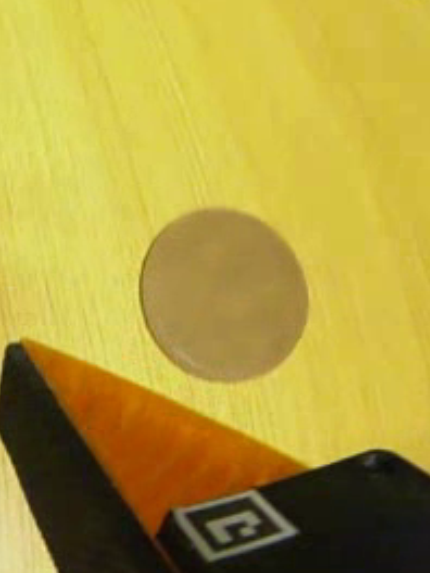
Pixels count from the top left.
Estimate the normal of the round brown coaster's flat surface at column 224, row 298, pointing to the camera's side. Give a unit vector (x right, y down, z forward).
x=0.51, y=-0.30, z=-0.81
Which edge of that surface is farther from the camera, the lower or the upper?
upper
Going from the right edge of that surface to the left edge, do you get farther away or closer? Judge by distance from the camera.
closer
